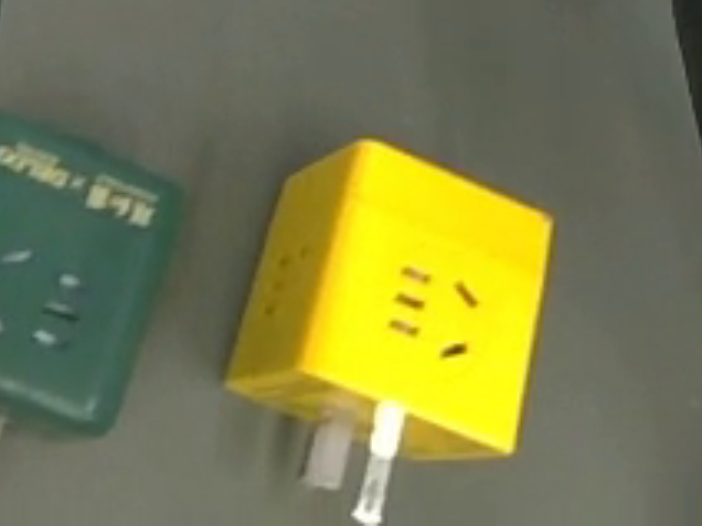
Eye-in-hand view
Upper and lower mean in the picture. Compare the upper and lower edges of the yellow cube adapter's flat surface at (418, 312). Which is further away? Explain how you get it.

Normal (right, down, forward): x=0.41, y=-0.16, z=-0.90
Result: upper

